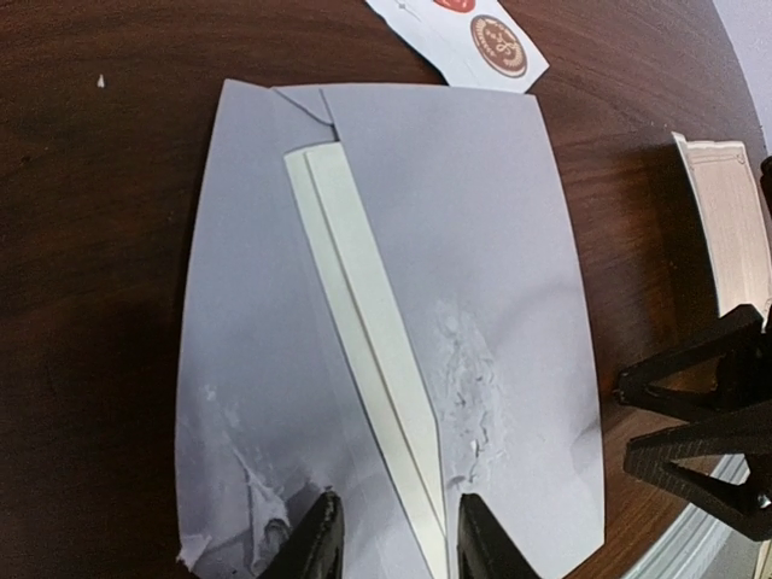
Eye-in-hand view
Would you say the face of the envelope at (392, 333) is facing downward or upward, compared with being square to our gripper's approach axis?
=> up
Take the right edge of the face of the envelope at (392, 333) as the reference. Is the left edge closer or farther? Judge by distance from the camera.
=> closer
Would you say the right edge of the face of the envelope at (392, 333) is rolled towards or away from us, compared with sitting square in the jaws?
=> away
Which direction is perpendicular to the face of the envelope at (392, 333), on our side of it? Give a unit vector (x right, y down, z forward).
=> [0.42, -0.06, -0.91]
